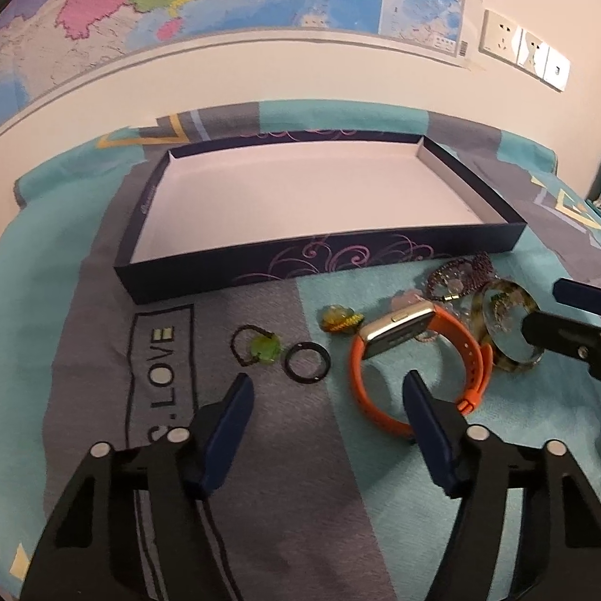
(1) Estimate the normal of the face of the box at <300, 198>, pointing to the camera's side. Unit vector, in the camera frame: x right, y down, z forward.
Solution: (0.01, -0.61, -0.79)
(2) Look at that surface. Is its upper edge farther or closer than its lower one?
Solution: farther
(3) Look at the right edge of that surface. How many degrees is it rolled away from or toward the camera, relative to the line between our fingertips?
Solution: 4 degrees away
